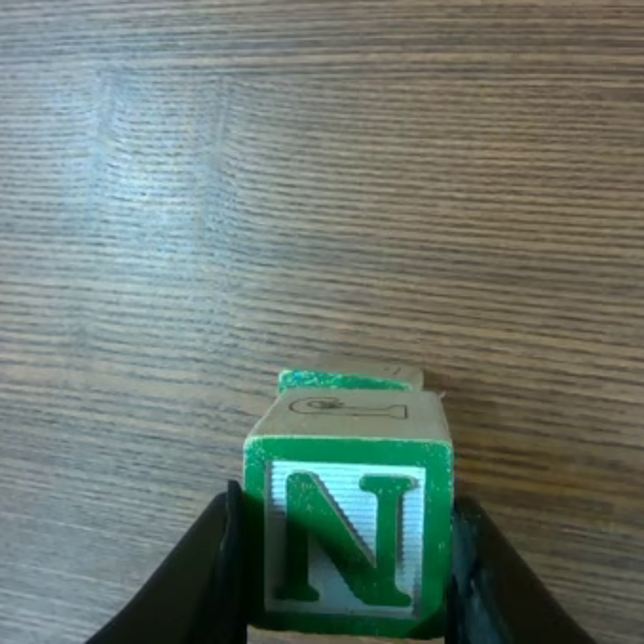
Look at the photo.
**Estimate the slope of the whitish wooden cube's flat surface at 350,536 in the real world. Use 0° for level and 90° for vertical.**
6°

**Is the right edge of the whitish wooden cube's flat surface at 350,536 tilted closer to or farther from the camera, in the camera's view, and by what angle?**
closer to the camera by 5°

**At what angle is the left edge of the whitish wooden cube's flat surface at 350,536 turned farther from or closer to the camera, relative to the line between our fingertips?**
farther from the camera by 4°

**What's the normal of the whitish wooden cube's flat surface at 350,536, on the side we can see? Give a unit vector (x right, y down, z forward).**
x=-0.13, y=0.06, z=-0.99

